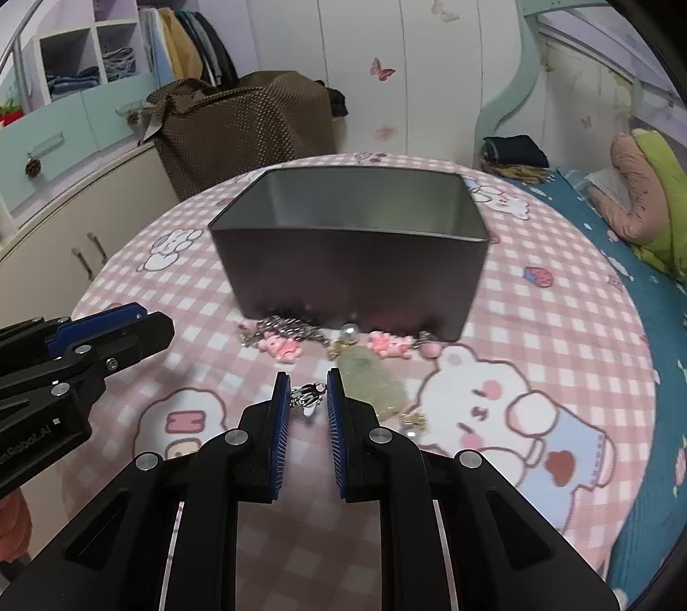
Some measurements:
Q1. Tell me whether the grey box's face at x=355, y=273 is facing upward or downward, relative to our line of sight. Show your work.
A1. Normal (right, down, forward): [-0.19, 0.69, -0.70]
Result: downward

